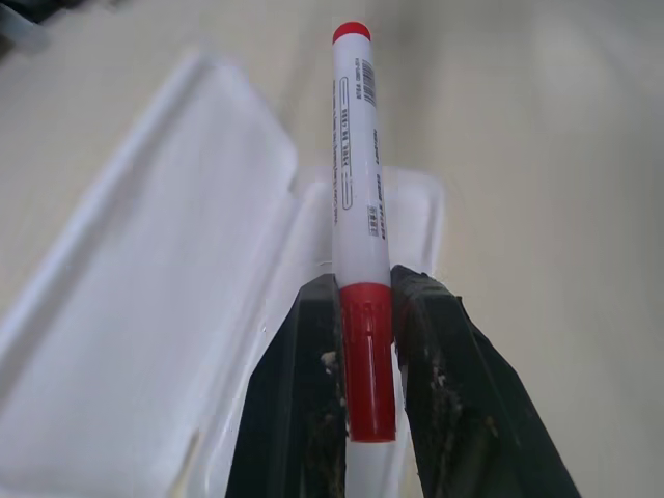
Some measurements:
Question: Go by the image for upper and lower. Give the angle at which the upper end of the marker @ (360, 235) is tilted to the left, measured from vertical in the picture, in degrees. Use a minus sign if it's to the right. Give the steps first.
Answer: Ends: upper (350, 22); lower (369, 441)
Result: 3

